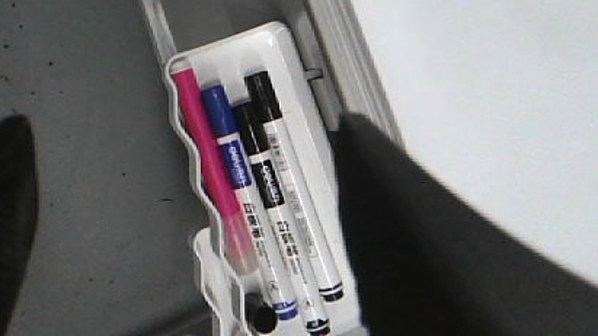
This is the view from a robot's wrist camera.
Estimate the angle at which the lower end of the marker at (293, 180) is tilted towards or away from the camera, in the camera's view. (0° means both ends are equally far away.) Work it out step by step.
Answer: Ends: lower (336, 300); upper (255, 73)
Axis, upper to lower (right, down, forward): (0.32, 0.93, 0.16)
Result: Away by 10 degrees.
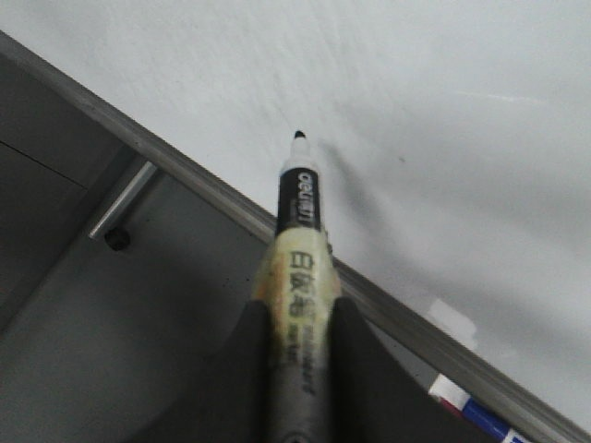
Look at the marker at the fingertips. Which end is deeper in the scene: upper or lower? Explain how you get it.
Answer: Ends: upper (300, 131); lower (300, 442)
Axis, lower to upper (right, down, forward): (0.01, -0.68, 0.73)
Result: Upper.
